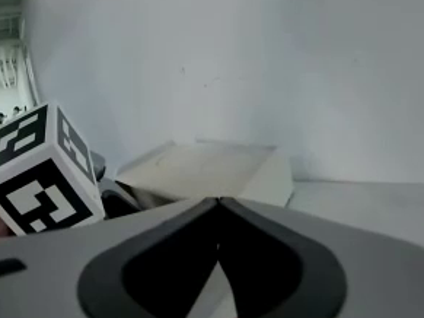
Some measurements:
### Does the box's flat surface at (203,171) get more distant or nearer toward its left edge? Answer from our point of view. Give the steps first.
Normal (right, down, forward): (-0.27, -0.86, -0.43)
Result: more distant

